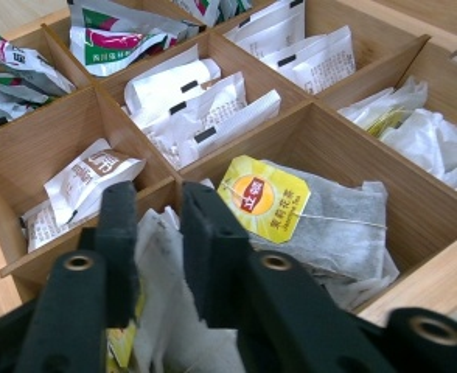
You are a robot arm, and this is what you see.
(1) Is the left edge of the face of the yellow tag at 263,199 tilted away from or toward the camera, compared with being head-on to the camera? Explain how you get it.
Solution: Normal (right, down, forward): (0.15, -0.30, -0.94)
Result: Toward the camera
